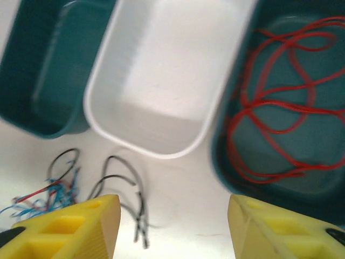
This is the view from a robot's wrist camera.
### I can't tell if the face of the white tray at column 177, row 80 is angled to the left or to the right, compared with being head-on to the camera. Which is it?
left

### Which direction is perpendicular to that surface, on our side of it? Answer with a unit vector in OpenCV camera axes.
(-0.26, -0.07, -0.96)

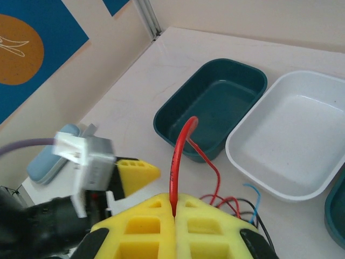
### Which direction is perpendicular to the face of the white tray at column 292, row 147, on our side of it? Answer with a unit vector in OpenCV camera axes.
(-0.32, -0.52, -0.79)

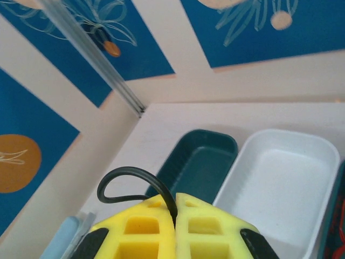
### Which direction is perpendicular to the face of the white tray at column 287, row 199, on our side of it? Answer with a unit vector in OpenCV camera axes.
(-0.48, -0.60, -0.64)

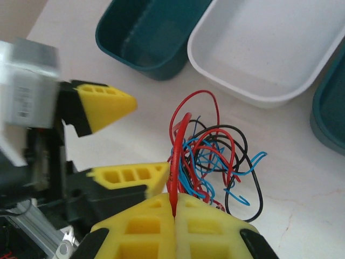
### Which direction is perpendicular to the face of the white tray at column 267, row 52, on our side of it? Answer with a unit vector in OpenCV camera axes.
(-0.32, -0.22, -0.92)

